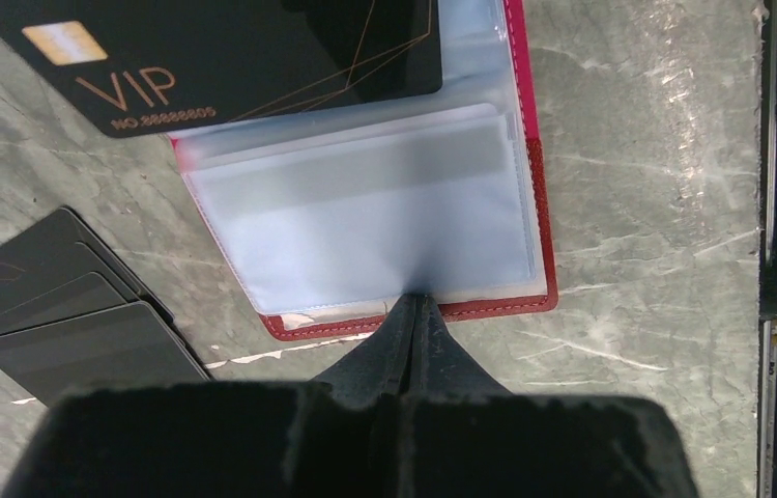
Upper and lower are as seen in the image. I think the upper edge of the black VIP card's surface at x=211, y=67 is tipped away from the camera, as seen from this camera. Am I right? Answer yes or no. no
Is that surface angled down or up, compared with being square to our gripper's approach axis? down
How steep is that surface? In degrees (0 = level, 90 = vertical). 31°
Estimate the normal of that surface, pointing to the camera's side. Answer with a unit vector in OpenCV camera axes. x=0.04, y=0.85, z=-0.53
